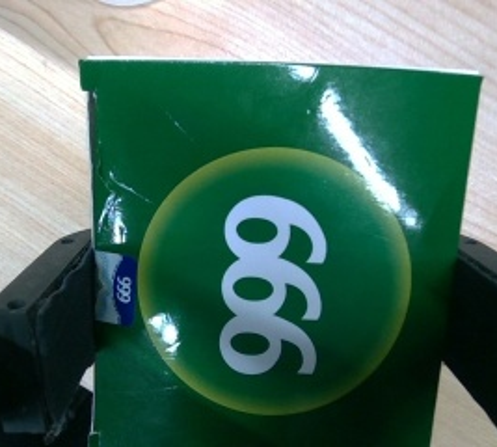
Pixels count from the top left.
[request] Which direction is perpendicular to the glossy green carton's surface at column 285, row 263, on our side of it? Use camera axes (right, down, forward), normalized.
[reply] x=0.03, y=0.16, z=-0.99
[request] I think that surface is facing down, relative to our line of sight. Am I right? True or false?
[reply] true
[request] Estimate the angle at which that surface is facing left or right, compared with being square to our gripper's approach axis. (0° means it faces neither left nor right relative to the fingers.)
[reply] 2° left
